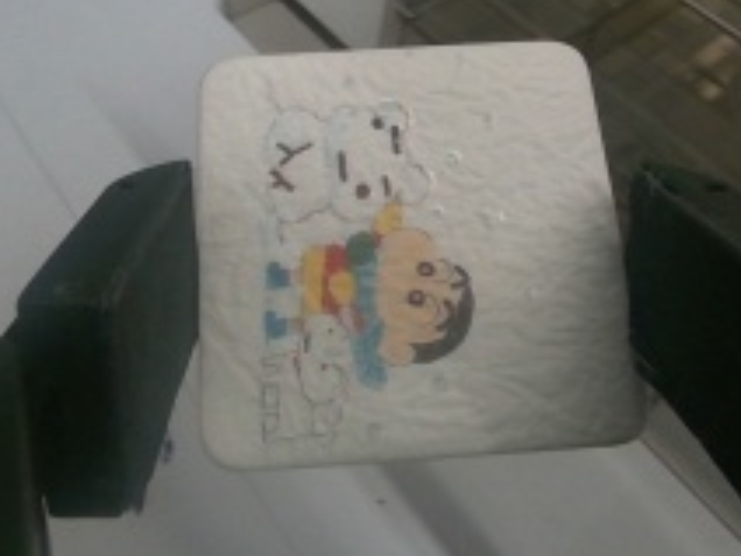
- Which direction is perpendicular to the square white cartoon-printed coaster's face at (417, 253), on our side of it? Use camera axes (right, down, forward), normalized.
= [0.03, -0.19, -0.98]
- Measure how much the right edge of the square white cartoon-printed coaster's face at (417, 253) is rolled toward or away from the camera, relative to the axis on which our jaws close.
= 1° toward the camera.
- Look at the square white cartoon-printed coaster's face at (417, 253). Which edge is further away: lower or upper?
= The upper edge.
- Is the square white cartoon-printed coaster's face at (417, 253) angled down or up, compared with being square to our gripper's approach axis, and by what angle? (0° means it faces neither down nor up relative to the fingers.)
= 37° up.
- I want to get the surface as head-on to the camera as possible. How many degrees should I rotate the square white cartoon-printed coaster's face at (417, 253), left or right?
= Turn it 5° left.
